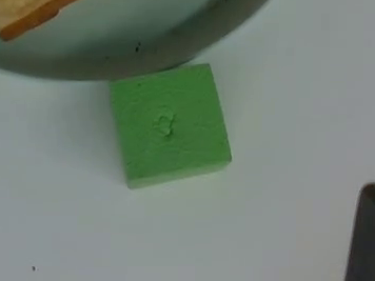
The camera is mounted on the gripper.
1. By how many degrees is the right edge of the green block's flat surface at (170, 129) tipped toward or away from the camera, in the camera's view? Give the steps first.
Normal (right, down, forward): x=0.08, y=-0.15, z=-0.98
Result: Away by 4 degrees.
